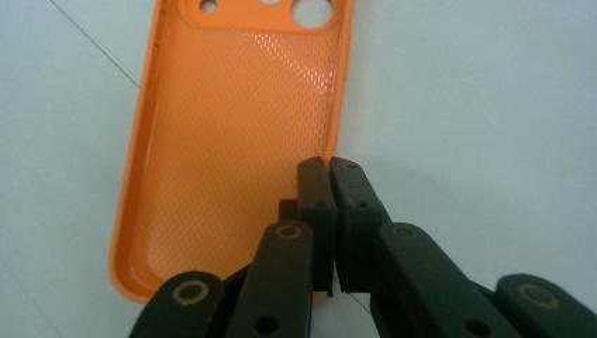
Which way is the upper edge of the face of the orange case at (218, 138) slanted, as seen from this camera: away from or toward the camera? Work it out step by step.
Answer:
Normal (right, down, forward): [-0.11, -0.12, -0.99]
Result: away from the camera
